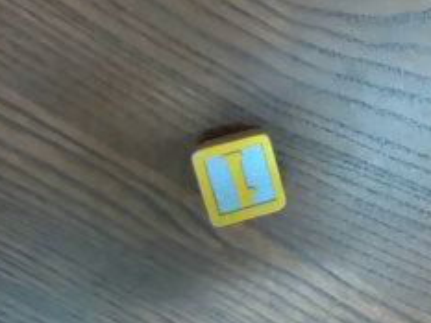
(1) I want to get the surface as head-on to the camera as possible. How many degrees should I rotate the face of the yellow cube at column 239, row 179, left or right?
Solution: 0 deg
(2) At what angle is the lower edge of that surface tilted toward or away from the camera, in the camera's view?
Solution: away by 11 deg
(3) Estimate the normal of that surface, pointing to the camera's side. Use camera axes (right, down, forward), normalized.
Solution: (-0.05, 0.16, -0.99)
